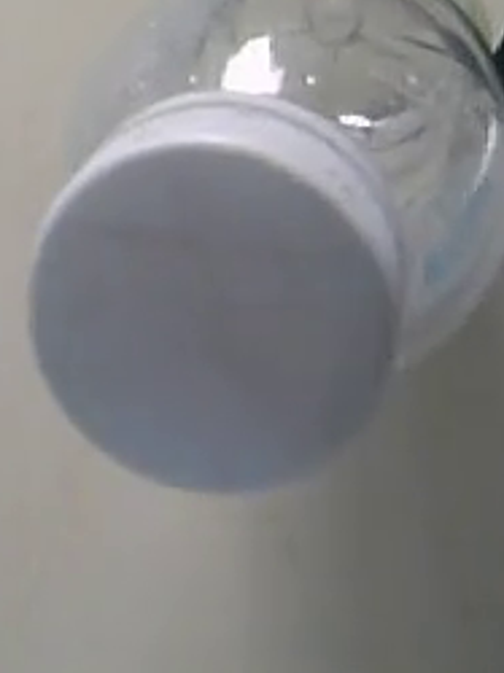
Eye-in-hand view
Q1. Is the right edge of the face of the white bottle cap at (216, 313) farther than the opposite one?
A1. no

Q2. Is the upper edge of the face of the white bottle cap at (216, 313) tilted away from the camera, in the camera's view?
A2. no

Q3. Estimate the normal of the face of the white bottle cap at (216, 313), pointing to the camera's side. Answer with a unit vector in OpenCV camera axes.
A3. [-0.17, 0.36, -0.92]

